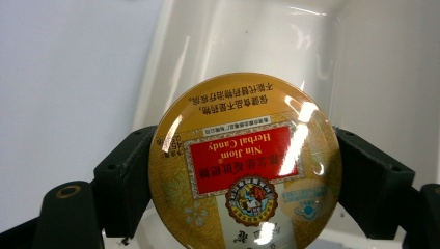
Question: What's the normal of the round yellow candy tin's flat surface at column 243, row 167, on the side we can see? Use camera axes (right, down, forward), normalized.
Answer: x=0.00, y=-0.01, z=-1.00

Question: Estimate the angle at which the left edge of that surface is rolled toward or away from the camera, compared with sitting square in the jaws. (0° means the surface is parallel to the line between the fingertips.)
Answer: 0°

